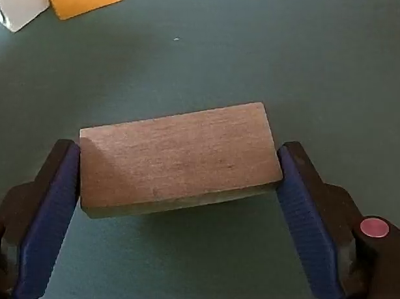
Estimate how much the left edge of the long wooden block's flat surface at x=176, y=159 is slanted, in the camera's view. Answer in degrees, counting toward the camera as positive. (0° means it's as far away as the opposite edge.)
-4
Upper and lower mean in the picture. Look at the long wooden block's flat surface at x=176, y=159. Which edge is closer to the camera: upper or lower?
Lower.
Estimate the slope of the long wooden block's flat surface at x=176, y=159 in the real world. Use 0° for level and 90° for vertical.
11 deg.
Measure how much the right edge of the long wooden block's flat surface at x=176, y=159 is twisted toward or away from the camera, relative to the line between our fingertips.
4 deg toward.
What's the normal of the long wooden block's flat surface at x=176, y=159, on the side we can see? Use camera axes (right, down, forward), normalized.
(-0.02, -0.36, -0.93)
